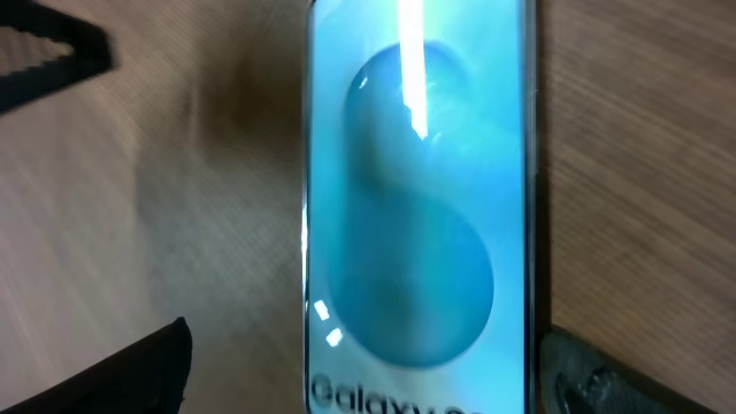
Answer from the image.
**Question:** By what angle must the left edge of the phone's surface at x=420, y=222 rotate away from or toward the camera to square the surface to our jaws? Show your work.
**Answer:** Normal (right, down, forward): x=-0.43, y=-0.02, z=-0.90
Line between the fingertips: x=1.00, y=0.01, z=0.00
Result: Turn it 26° toward the camera

